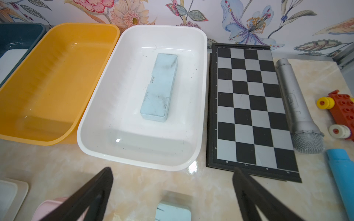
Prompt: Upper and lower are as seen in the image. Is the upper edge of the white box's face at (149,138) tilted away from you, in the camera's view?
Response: Yes

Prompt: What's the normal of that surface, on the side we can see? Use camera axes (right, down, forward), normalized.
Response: x=-0.04, y=-0.40, z=-0.92

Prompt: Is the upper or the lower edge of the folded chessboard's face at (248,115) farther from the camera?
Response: Upper

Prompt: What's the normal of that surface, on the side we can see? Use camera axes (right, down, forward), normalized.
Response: x=-0.05, y=-0.41, z=-0.91

